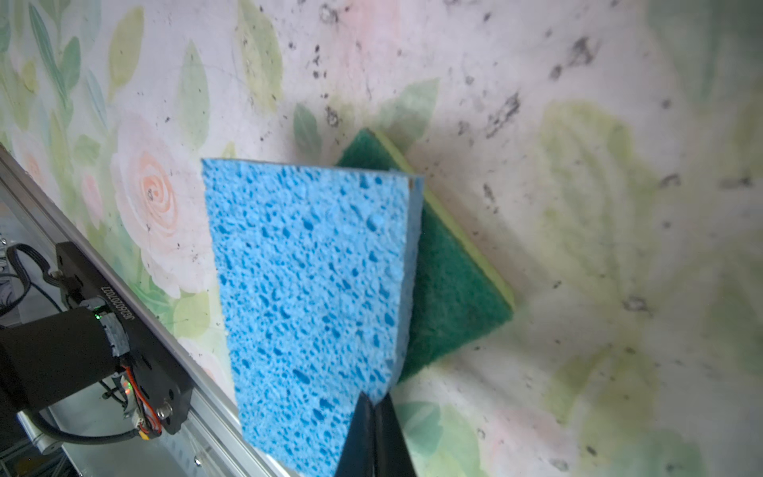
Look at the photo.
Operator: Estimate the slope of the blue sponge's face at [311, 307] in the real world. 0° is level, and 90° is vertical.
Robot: 3°
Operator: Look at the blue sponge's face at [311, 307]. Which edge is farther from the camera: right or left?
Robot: the left edge
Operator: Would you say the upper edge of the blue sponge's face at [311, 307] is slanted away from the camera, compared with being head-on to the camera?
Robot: no
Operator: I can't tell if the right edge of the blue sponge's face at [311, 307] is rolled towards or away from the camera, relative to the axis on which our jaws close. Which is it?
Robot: towards the camera
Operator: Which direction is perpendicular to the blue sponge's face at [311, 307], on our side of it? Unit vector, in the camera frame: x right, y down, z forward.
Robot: x=-0.38, y=0.21, z=-0.90
